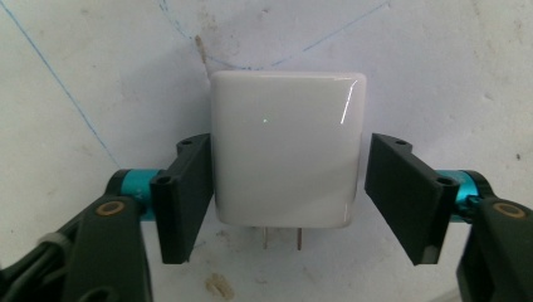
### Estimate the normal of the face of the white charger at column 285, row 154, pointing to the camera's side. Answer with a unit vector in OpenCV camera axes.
x=-0.07, y=0.23, z=-0.97

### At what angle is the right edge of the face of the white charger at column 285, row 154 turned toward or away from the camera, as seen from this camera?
0 degrees.

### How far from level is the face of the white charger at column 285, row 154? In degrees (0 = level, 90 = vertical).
2 degrees.

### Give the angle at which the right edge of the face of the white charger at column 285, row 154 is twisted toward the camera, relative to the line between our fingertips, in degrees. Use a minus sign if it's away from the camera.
4

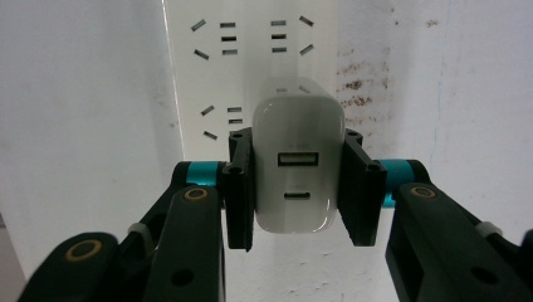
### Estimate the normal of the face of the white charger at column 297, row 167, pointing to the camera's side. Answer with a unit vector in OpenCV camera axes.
x=0.01, y=0.31, z=-0.95

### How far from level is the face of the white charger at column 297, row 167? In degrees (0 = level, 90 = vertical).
5 degrees.

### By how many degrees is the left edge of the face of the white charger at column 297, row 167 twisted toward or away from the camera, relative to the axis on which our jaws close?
0 degrees.

